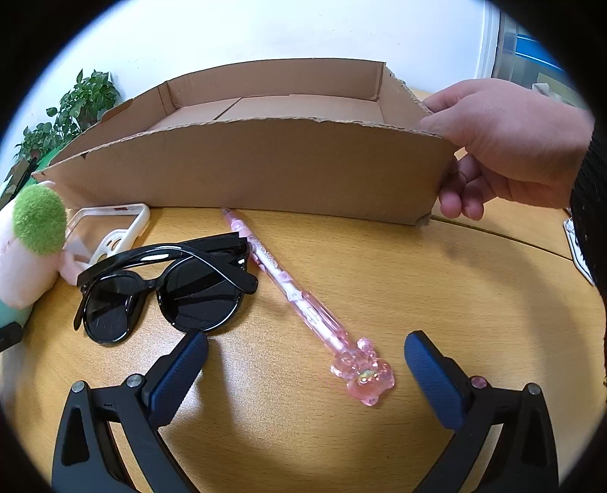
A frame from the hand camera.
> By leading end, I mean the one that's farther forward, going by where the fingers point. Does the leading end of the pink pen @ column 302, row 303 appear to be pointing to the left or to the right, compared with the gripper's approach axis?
To the left.
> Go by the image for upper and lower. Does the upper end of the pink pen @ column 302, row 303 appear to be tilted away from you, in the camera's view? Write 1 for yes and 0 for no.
1
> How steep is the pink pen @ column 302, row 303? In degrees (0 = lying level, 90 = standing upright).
1°.
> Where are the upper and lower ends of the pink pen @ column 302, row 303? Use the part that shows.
column 223, row 207 and column 386, row 394
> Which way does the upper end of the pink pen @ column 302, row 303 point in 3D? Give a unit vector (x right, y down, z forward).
(-0.62, -0.63, 0.46)
